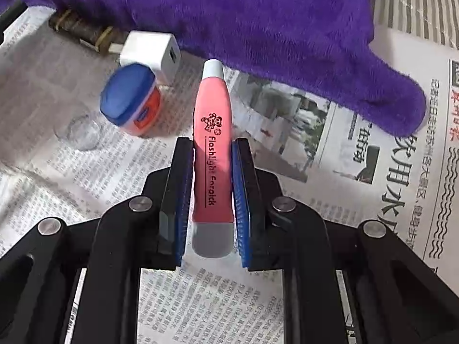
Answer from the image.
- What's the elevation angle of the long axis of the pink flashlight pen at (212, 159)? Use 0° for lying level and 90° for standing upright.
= 1°
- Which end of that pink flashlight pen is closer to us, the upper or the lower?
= The lower end
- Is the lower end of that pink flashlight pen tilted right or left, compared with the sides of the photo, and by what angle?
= 0°
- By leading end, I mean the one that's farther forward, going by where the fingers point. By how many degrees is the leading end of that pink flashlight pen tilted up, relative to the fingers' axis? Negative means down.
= 41
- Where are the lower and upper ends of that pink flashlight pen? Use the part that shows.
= (212, 257) and (212, 59)
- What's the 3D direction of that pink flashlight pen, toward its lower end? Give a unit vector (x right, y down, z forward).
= [0.02, 0.97, -0.26]
